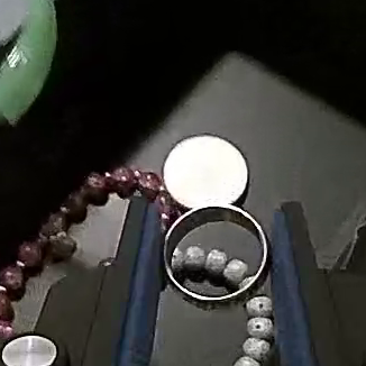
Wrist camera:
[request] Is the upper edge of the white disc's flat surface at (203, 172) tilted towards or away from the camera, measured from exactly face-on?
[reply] Away from the camera
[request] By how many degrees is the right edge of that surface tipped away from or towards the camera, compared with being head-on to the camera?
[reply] 0 degrees
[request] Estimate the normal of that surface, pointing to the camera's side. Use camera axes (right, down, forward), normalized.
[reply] (-0.02, -0.48, -0.88)
